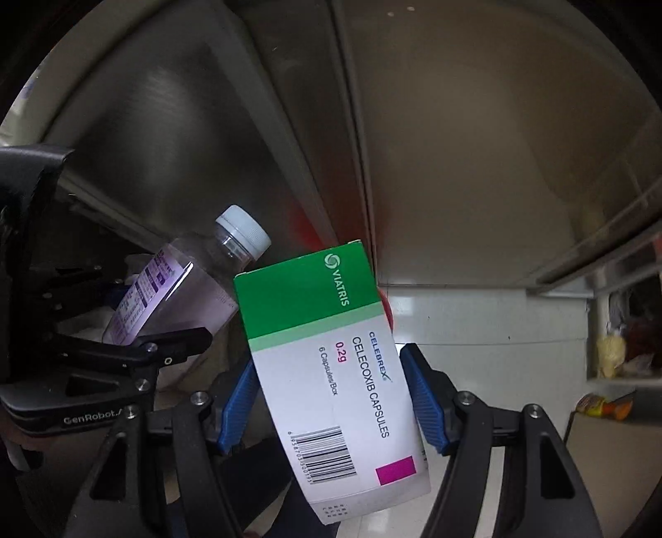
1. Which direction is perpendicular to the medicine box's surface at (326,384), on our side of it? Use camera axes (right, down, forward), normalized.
x=0.07, y=-0.30, z=-0.95
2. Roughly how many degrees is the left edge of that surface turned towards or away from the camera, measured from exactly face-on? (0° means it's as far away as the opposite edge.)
3° towards the camera
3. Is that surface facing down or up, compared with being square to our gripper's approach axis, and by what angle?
29° up
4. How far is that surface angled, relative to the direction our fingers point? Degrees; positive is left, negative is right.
-5
